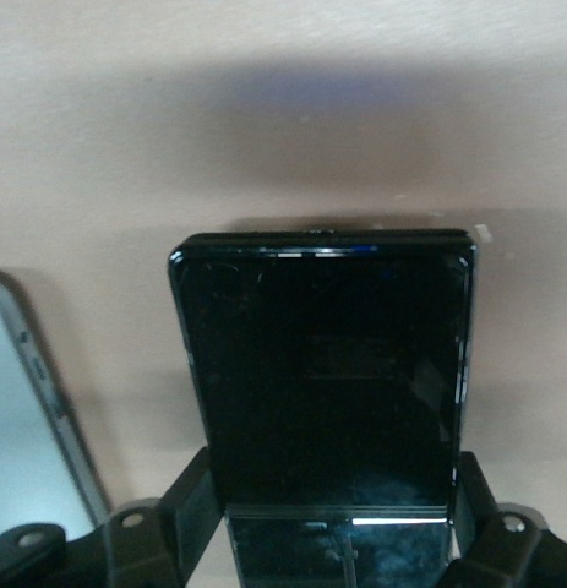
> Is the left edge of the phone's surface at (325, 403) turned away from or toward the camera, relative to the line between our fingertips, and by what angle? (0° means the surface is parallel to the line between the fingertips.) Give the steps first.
Normal (right, down, forward): x=-0.19, y=0.40, z=-0.89
Line between the fingertips: x=0.98, y=-0.01, z=-0.18
Result: 2 degrees away.
